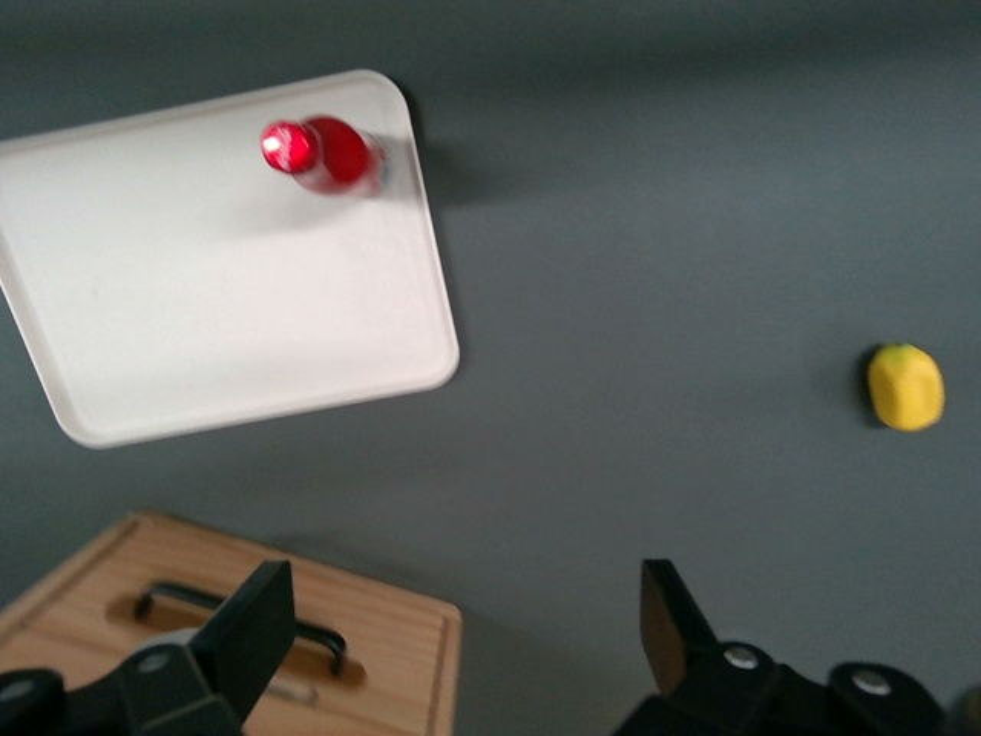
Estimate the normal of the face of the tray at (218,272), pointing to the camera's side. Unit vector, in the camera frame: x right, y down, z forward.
(-0.01, 0.27, -0.96)
